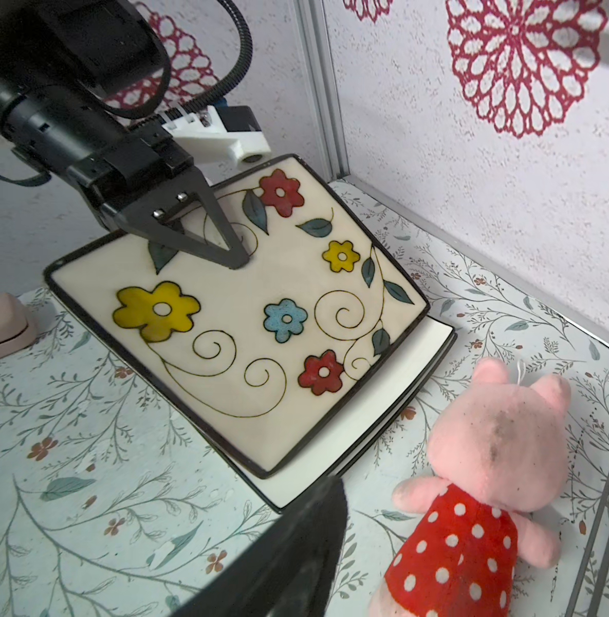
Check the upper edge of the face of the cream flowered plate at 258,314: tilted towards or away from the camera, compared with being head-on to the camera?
Away from the camera
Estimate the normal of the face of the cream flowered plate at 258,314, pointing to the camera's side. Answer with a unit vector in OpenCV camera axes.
(0.11, -0.29, -0.95)
